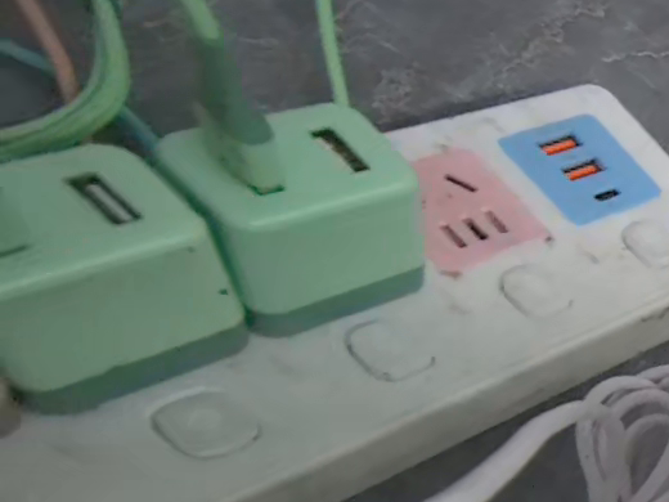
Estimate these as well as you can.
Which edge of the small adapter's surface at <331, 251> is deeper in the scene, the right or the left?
Right
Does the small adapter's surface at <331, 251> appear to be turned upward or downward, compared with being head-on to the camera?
Down
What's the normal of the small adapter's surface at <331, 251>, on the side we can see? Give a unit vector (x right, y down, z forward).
x=0.51, y=0.68, z=-0.53
